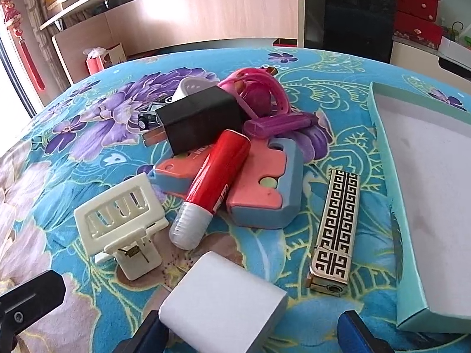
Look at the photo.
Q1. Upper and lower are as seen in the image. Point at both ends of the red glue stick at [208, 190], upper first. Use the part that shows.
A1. [240, 133] and [180, 248]

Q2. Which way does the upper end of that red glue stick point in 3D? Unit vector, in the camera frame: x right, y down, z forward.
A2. x=0.43, y=-0.84, z=0.33

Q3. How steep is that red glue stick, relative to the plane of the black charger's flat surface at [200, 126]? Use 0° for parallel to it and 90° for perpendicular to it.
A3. 33 degrees

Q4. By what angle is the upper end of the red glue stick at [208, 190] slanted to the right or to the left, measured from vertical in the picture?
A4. 27 degrees right

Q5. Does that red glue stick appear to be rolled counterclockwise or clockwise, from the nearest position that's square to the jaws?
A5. CW

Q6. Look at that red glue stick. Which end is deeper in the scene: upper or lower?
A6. Upper

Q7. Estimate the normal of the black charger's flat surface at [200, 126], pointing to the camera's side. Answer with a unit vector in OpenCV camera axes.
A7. x=0.35, y=0.52, z=-0.78

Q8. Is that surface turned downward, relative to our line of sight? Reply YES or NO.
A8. YES

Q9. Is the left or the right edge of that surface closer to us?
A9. Left

